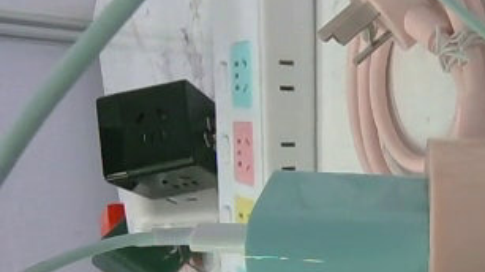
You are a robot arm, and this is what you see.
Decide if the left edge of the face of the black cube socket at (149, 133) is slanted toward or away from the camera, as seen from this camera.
away from the camera
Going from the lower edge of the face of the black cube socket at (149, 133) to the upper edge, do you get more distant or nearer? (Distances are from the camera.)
more distant
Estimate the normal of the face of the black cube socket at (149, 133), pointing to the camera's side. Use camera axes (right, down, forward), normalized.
x=-0.33, y=-0.30, z=-0.89
